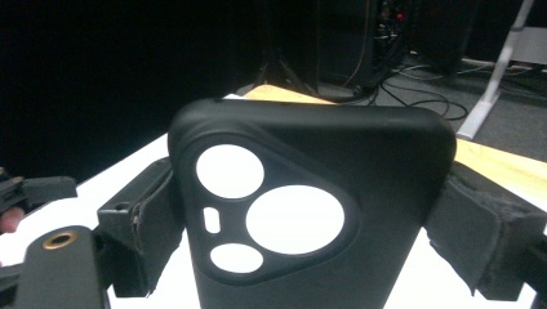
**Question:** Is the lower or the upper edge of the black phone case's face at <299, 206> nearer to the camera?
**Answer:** upper

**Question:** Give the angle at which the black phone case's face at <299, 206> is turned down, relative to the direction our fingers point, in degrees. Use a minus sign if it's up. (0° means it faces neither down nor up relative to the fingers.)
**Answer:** 8

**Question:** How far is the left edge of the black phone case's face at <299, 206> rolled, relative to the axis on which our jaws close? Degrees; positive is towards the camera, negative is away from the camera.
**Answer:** 0

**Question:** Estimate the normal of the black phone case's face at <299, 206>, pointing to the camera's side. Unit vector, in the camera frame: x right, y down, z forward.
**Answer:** (0.00, 0.43, -0.91)

